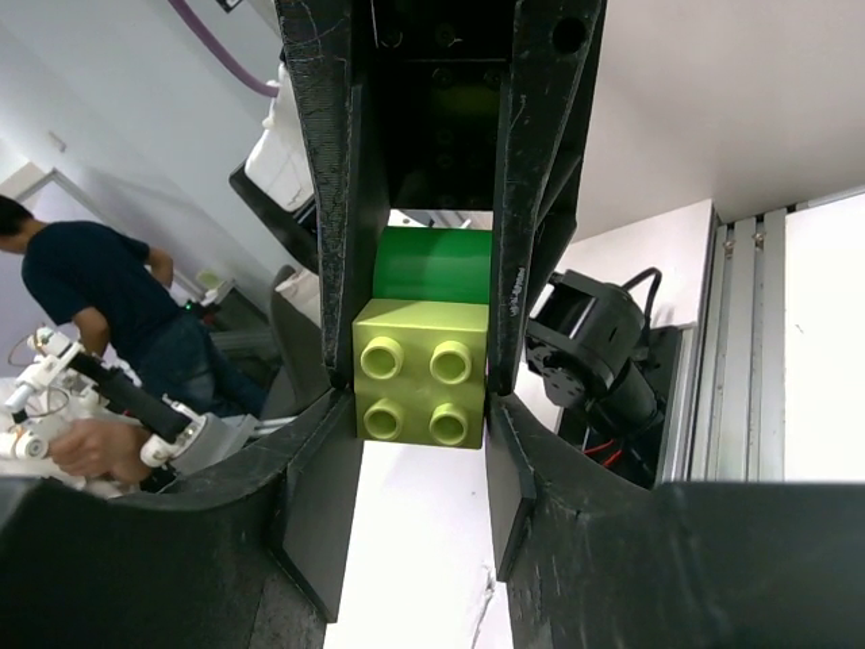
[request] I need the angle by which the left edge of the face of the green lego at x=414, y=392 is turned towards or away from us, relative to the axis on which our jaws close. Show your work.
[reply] Normal (right, down, forward): x=-0.14, y=0.33, z=-0.93
Line between the fingertips: x=1.00, y=0.00, z=-0.03
Result: 7 degrees away.
